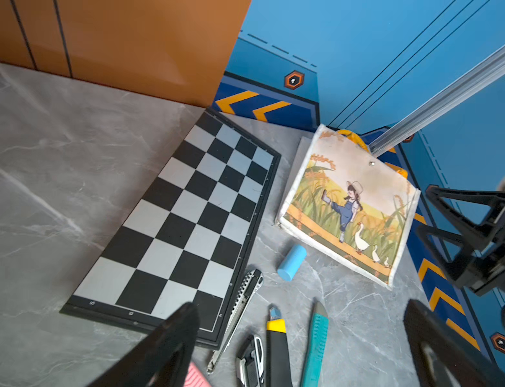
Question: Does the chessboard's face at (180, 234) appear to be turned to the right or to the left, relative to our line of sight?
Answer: Right.

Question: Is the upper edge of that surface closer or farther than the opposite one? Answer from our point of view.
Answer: Farther.

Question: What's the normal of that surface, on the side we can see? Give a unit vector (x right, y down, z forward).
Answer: x=0.42, y=-0.39, z=-0.82

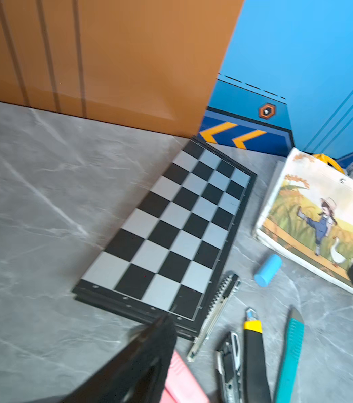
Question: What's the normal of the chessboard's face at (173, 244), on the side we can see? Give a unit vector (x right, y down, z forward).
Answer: x=0.21, y=-0.51, z=-0.84

